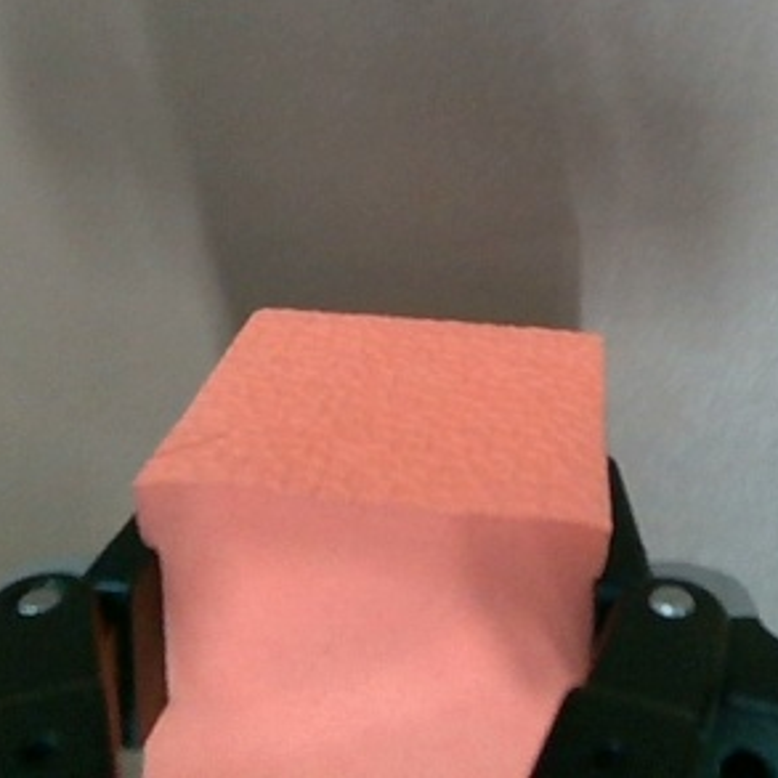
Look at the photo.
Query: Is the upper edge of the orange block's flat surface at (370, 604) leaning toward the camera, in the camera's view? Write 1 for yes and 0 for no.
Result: 1
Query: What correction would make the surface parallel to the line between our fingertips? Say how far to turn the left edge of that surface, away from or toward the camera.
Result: turn it 7 deg toward the camera
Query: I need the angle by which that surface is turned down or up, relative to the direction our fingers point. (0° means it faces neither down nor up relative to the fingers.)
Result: 5 deg down
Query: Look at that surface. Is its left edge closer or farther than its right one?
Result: farther
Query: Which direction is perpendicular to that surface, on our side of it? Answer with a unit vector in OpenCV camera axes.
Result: [-0.18, 0.38, -0.91]
